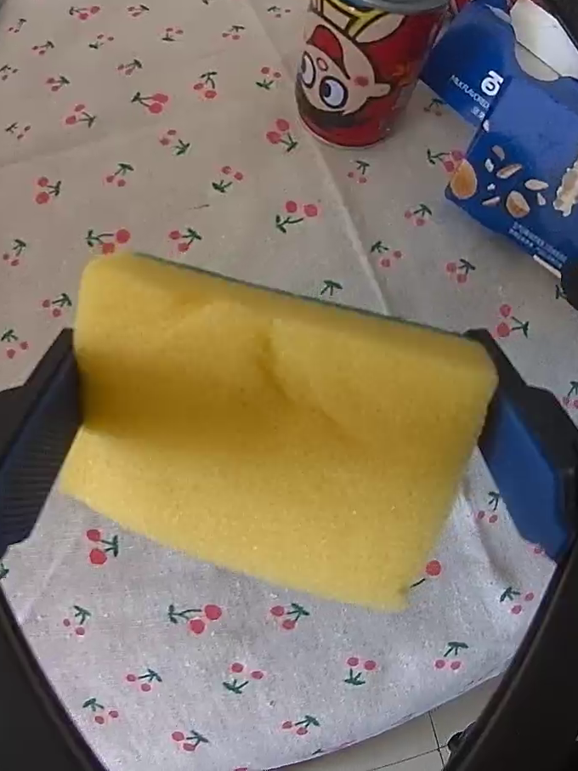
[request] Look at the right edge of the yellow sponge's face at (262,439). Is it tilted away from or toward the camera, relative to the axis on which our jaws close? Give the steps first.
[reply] Normal (right, down, forward): (-0.14, 0.29, -0.95)
Line between the fingertips: (1.00, 0.00, 0.05)
Result: toward
